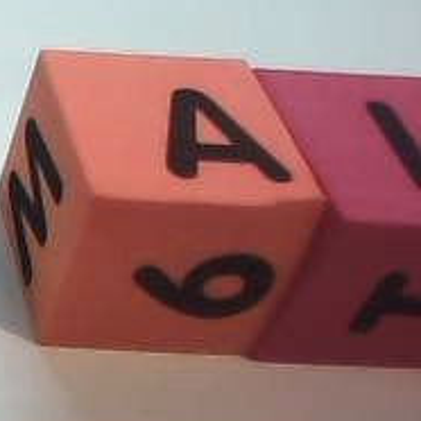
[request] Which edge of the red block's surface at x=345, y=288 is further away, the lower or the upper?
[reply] lower
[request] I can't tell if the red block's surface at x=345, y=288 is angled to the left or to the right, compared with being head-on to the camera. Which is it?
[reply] right
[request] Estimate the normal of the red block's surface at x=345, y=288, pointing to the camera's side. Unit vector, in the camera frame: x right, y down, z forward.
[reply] x=0.26, y=0.73, z=-0.63
